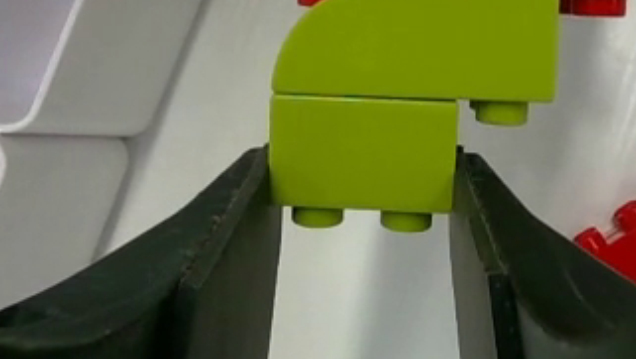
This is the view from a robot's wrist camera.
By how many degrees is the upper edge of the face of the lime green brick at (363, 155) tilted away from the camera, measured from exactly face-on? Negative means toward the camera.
-15
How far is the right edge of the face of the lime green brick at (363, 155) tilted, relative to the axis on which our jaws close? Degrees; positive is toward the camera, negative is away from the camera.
2
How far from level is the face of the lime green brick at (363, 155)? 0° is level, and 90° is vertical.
18°
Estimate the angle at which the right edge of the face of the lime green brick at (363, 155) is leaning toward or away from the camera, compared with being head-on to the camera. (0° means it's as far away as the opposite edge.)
toward by 5°
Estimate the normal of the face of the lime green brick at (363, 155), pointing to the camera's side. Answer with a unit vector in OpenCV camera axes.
x=-0.13, y=0.29, z=-0.95
